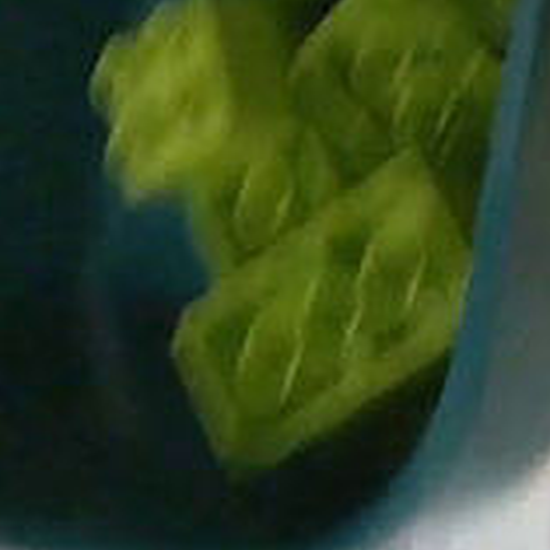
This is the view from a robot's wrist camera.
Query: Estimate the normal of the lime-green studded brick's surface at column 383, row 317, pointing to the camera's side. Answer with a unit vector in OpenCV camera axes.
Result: x=-0.64, y=-0.01, z=-0.76
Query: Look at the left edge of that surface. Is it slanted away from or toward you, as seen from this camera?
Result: Away from me.
